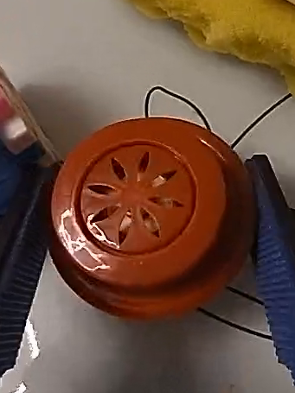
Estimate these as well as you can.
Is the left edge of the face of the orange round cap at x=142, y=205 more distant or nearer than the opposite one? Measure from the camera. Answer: more distant
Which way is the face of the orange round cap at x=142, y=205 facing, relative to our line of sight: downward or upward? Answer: up
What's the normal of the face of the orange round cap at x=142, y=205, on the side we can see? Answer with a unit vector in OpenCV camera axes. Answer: [-0.17, -0.32, -0.93]
